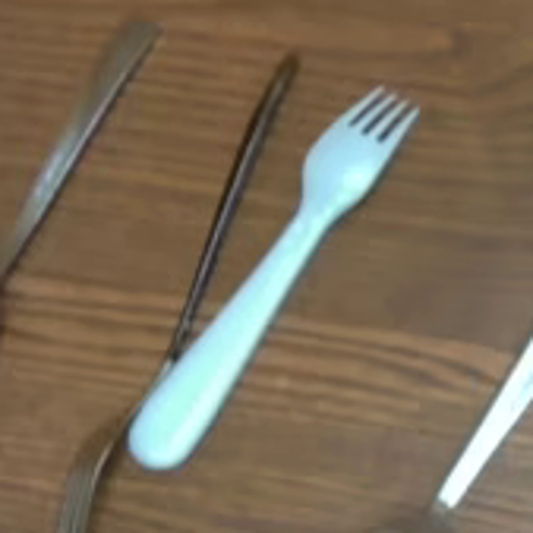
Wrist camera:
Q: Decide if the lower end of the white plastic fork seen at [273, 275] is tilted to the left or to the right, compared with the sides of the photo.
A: To the left.
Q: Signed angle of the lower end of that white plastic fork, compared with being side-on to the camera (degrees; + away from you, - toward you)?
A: -10
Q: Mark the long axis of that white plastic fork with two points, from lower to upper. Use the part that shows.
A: [145, 466] and [397, 92]
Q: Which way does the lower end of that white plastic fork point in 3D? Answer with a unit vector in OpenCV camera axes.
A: [-0.54, 0.82, -0.17]
